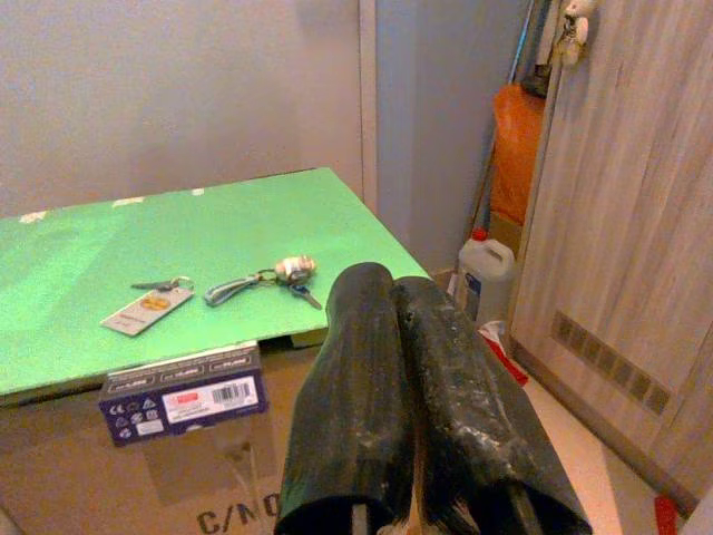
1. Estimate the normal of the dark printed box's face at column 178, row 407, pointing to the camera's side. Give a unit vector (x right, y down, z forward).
[0.25, 0.28, -0.93]
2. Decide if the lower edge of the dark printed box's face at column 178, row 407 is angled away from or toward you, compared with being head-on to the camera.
away from me
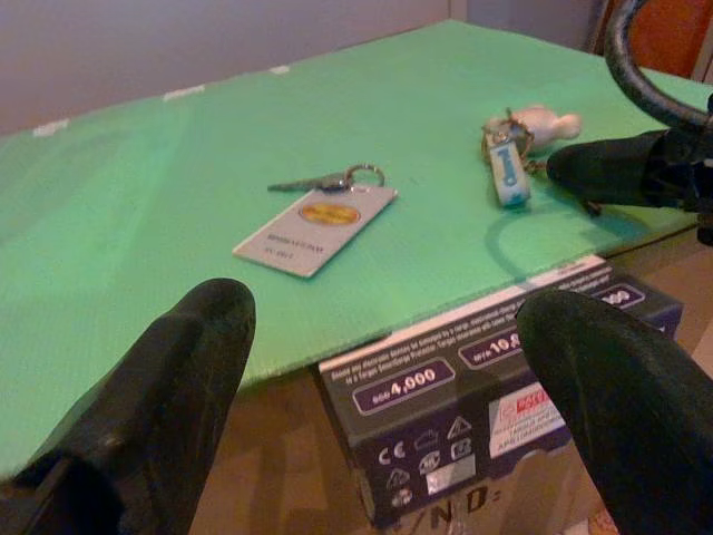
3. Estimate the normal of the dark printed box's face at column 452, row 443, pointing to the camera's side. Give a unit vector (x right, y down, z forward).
[0.31, 0.39, -0.86]
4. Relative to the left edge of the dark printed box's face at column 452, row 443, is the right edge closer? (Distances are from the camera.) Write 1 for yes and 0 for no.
0
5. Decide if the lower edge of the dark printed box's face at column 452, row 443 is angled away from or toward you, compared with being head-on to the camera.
away from me
